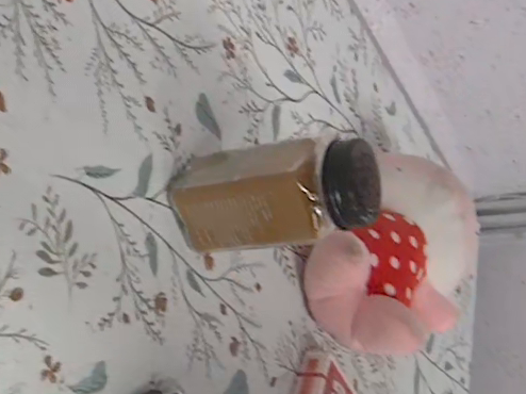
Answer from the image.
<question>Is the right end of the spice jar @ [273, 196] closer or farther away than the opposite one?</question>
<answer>closer</answer>
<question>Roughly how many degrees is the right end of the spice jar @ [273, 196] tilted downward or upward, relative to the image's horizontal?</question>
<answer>12 deg up</answer>
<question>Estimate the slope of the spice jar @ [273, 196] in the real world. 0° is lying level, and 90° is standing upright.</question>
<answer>85 deg</answer>
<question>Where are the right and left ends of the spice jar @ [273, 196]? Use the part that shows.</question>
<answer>[379, 174] and [173, 217]</answer>
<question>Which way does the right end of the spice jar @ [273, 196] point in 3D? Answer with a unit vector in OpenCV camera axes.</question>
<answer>[0.88, -0.17, -0.45]</answer>
